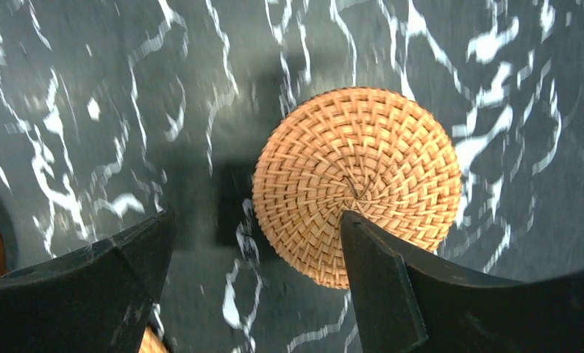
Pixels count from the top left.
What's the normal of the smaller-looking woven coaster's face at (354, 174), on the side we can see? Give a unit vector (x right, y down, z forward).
[-0.05, 0.23, -0.97]
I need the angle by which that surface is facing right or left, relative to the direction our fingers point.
left by 8°
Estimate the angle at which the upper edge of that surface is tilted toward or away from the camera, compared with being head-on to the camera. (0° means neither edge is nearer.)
toward the camera by 13°
